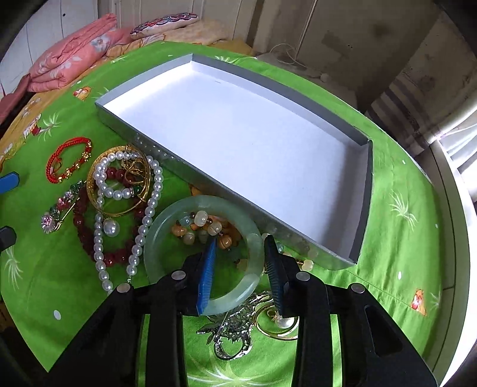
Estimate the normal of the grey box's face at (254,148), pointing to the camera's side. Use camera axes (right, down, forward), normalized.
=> x=0.16, y=-0.46, z=-0.87
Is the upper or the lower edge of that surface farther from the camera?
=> Upper.
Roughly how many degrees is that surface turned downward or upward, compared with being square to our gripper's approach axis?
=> 42 deg up.
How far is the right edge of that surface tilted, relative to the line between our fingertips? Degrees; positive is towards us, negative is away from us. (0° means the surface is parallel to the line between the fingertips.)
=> -9
